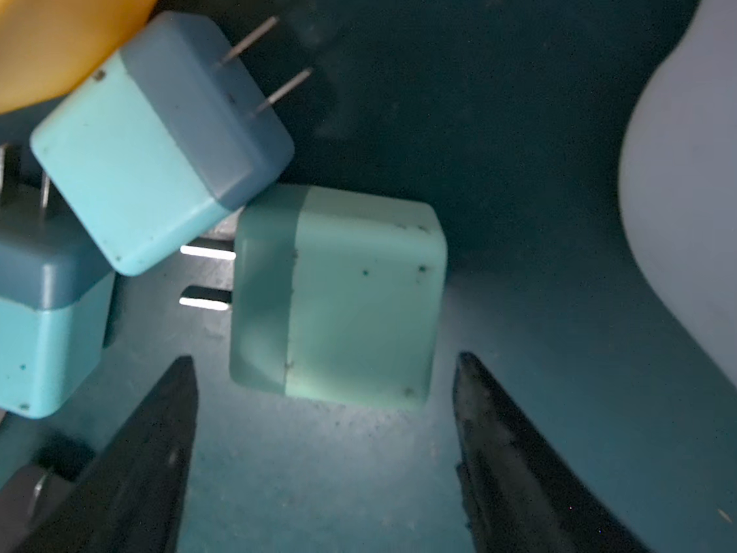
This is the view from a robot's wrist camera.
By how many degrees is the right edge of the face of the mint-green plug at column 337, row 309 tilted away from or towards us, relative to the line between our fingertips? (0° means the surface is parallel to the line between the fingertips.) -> 5° towards us
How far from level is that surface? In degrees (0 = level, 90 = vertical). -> 4°
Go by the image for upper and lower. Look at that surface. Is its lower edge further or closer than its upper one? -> further
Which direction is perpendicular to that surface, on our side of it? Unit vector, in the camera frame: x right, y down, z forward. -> [0.02, 0.39, -0.92]
